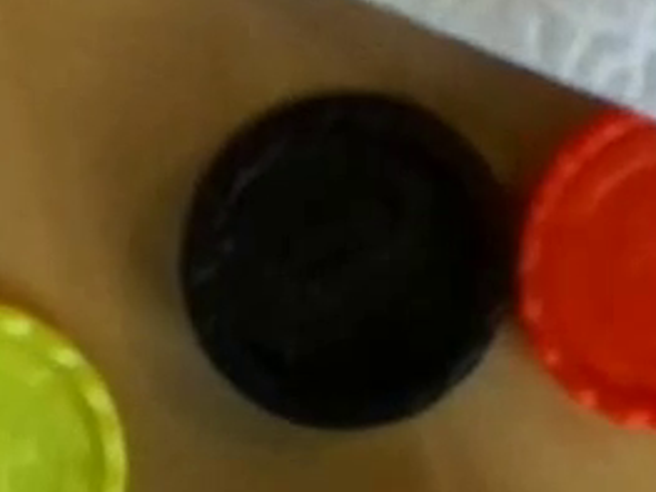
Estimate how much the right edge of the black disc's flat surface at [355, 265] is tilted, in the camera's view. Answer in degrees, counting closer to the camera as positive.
-4
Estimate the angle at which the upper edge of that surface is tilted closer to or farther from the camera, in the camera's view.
7° closer
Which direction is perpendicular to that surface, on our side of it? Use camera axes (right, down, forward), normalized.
(0.06, 0.11, -0.99)
